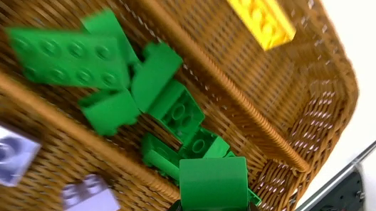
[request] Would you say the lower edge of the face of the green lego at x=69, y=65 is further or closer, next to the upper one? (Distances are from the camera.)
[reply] Further.
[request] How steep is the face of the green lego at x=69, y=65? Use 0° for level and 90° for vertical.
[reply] 26°.
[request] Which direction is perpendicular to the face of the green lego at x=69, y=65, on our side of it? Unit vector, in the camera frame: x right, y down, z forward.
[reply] (0.03, 0.34, -0.94)
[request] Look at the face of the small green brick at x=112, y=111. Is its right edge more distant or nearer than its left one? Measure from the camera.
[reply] More distant.
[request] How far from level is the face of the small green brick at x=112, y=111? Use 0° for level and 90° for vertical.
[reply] 1°.
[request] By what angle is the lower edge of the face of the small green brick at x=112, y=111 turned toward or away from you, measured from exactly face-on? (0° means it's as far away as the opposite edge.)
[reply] Away from me by 9°.
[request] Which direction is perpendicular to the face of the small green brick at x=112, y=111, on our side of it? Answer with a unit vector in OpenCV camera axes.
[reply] (0.41, 0.13, -0.90)
